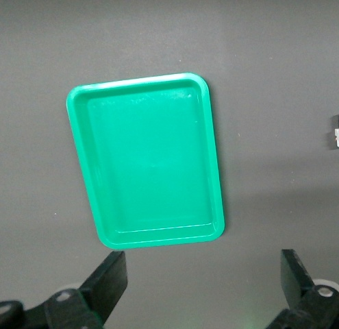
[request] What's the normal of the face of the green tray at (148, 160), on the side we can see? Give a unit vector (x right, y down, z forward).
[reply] x=-0.20, y=0.24, z=-0.95
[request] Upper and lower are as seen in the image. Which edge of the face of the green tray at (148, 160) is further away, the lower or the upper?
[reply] the lower edge
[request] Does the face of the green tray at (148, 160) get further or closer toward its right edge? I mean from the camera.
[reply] closer
